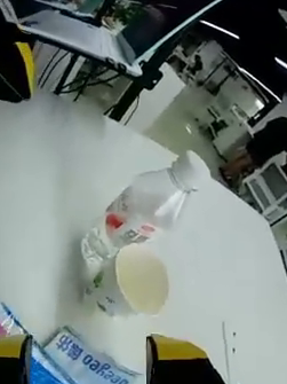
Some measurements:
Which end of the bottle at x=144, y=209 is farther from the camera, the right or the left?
left
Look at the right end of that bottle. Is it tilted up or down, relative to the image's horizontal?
up
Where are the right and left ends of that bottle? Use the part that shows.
x=203, y=162 and x=83, y=256
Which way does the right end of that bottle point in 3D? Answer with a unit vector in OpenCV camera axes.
[0.71, -0.59, -0.40]
